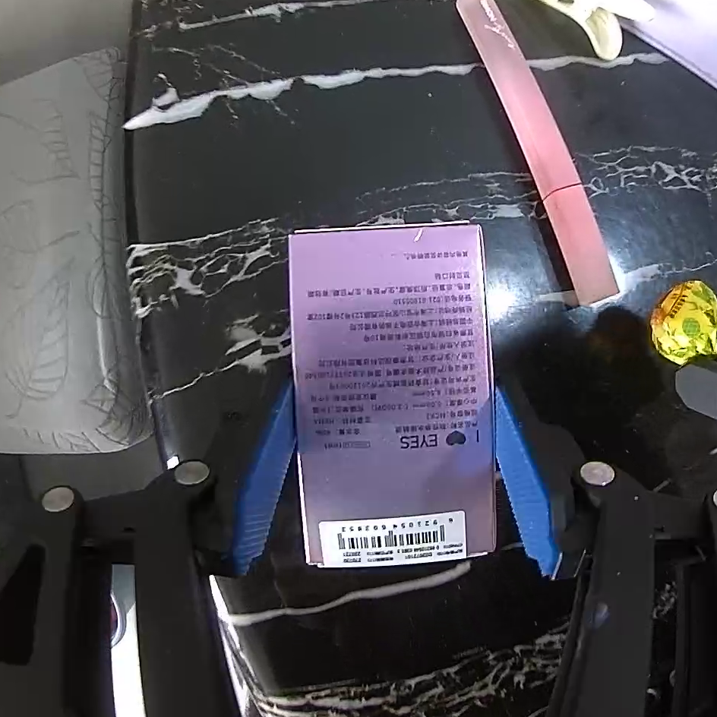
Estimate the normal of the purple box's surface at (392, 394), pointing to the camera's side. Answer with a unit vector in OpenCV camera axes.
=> [-0.03, 0.02, -1.00]
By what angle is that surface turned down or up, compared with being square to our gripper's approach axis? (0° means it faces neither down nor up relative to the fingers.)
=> 26 degrees up.
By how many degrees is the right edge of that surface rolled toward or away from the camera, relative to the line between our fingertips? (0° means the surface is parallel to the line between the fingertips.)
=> 1 degree away from the camera.
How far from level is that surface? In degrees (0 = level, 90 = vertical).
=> 4 degrees.
